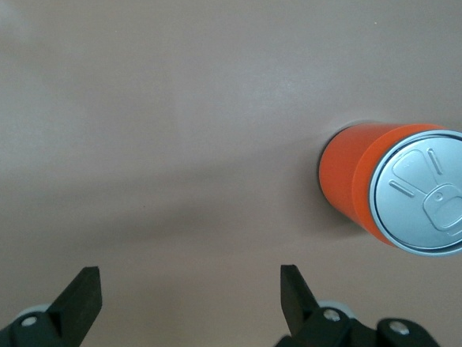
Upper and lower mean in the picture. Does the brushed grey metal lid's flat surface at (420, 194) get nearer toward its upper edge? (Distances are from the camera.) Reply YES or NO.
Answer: YES
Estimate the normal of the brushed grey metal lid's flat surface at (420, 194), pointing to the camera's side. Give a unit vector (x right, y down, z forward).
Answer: x=0.01, y=0.18, z=-0.98
